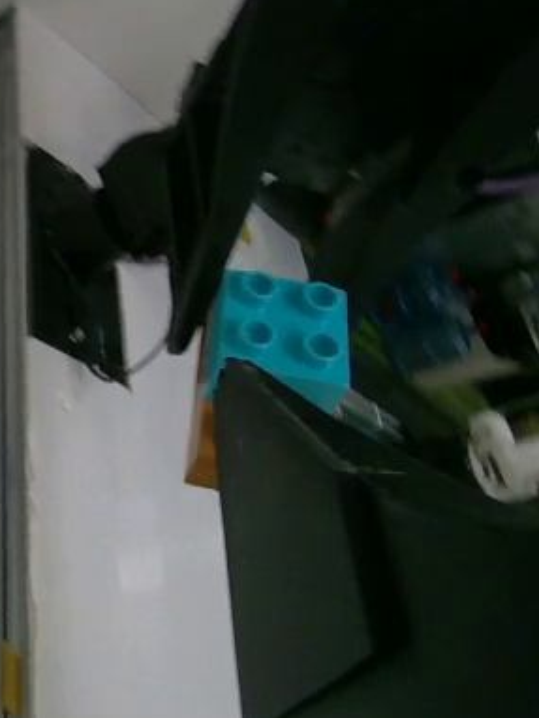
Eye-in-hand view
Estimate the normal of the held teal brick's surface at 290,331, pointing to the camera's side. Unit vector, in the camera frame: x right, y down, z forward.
[0.26, -0.47, -0.84]
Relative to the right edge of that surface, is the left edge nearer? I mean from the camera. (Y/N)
Y
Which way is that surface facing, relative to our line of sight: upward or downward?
Up
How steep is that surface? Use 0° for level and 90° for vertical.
46°
